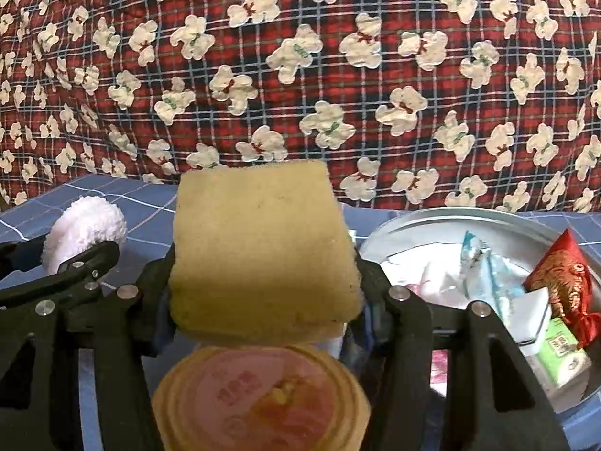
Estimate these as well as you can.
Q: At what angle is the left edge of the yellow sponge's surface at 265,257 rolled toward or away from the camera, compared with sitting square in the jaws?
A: 5° away from the camera.
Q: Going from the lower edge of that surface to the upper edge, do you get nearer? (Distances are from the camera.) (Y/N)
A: N
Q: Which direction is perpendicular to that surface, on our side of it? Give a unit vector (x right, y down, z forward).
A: (0.02, -0.50, -0.87)
